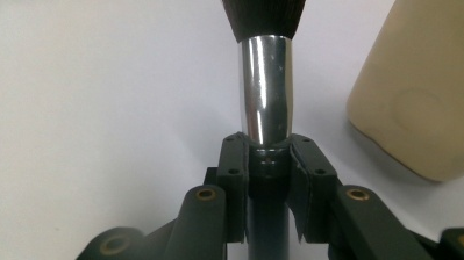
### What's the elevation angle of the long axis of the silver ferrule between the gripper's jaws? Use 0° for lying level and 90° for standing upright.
43 degrees.

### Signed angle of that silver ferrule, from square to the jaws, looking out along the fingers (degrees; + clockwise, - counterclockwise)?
-3

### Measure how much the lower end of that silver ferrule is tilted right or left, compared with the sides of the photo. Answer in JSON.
{"direction": "right", "degrees": 2}

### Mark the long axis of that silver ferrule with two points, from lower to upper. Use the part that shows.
(267, 146) and (263, 36)

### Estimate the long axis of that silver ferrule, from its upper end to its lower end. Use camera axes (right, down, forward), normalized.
[0.05, 0.99, 0.13]

